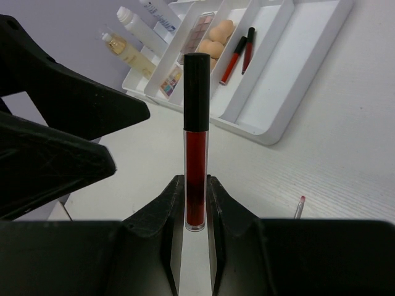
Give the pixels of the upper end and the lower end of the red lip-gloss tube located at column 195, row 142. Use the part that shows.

column 196, row 53 and column 195, row 230

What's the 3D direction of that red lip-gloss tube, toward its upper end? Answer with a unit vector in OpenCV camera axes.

(0.01, -0.93, -0.38)

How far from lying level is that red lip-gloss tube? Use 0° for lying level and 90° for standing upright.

36 deg

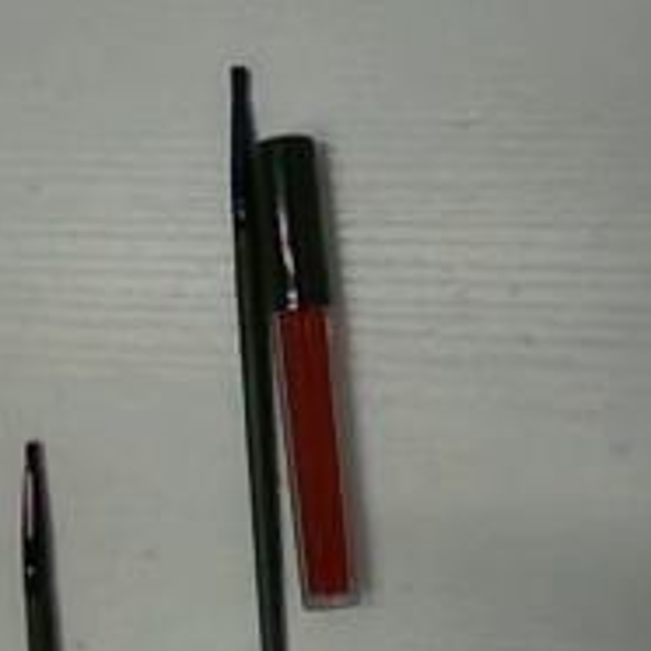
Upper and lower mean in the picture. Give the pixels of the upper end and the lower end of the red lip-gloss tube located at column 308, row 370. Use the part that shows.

column 287, row 137 and column 330, row 607

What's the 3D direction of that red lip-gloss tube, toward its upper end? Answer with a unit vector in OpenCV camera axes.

(-0.09, -1.00, 0.03)

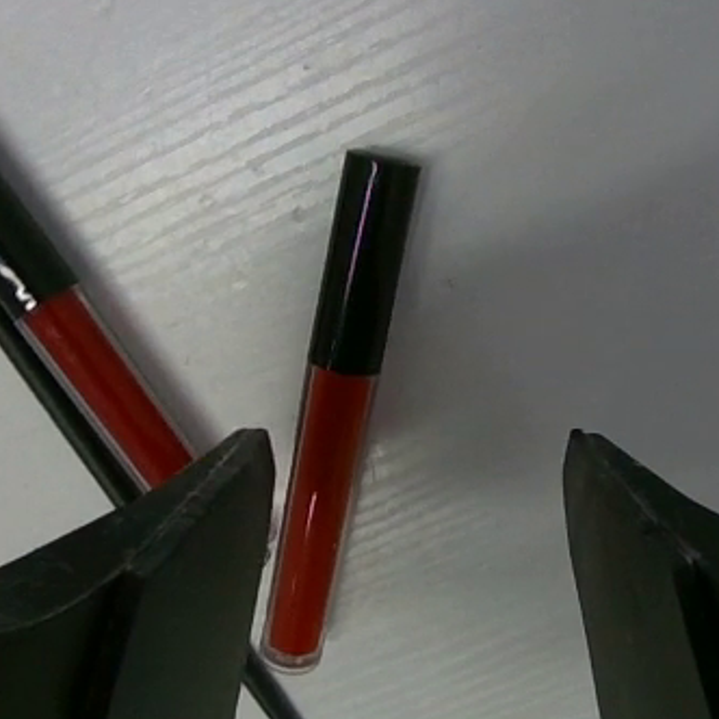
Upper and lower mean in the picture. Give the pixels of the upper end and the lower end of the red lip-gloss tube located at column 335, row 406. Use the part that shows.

column 384, row 155 and column 284, row 670

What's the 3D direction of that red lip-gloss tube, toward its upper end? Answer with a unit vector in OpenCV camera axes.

(0.18, -0.92, -0.34)

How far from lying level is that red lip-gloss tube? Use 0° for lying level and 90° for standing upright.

1 deg

